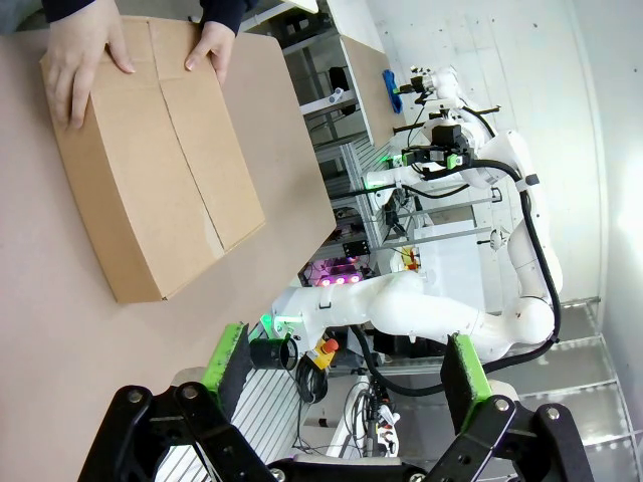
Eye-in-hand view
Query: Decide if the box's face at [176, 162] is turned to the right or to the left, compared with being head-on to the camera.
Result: To the right
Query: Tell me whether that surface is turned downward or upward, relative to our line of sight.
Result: Upward
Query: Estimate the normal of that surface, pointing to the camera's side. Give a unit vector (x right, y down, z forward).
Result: [0.88, -0.15, -0.45]
